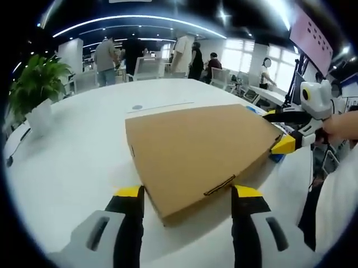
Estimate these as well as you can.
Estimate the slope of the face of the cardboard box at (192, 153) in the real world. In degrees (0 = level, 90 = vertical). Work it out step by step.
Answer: Normal (right, down, forward): (0.09, -0.78, -0.61)
Up: (0.08, -0.81, -0.58)
Result: 3 degrees.
